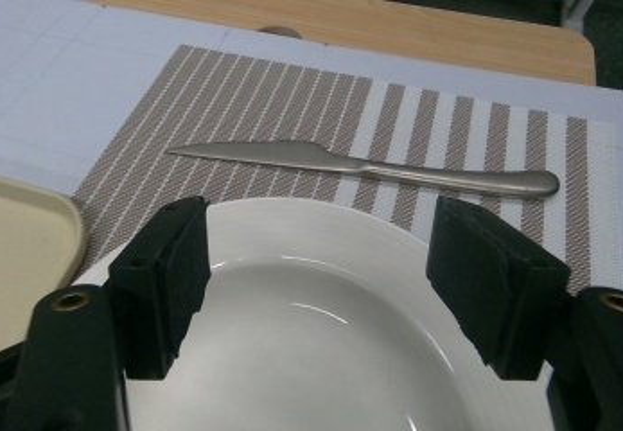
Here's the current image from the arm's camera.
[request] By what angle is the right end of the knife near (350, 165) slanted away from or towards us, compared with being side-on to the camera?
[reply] towards by 3 deg
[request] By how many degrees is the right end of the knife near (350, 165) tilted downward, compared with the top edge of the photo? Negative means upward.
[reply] 7
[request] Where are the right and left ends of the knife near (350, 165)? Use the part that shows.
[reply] (558, 192) and (166, 141)
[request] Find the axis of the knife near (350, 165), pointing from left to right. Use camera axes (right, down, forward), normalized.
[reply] (0.98, 0.15, -0.12)
